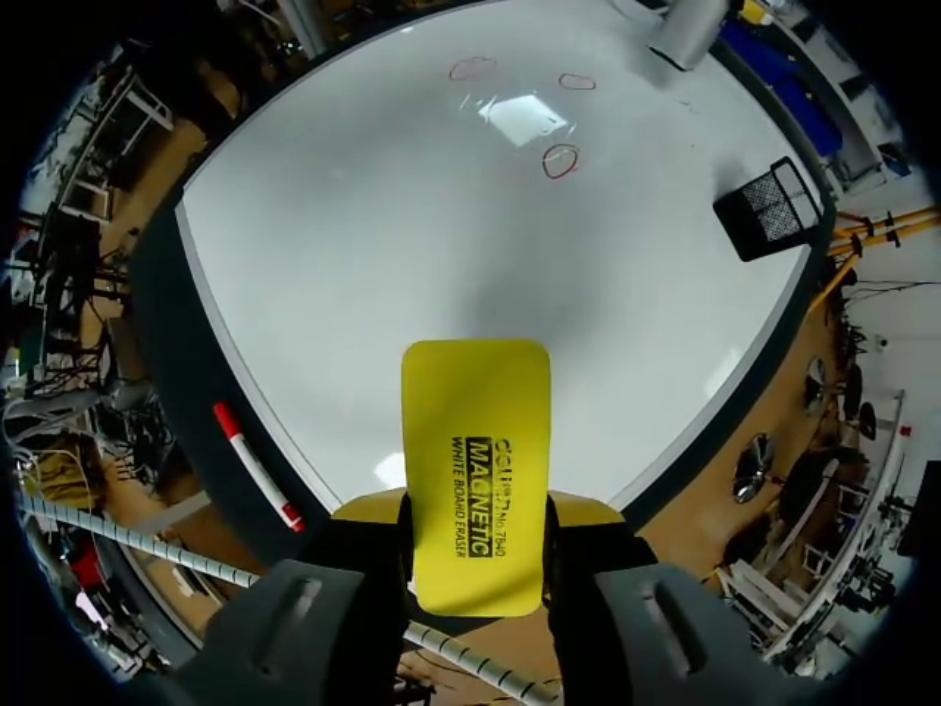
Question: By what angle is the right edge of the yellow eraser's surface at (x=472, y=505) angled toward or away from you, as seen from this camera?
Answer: 3° toward

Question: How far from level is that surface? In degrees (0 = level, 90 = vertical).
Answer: 7°

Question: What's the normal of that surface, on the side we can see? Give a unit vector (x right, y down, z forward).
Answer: (-0.05, -0.11, -0.99)

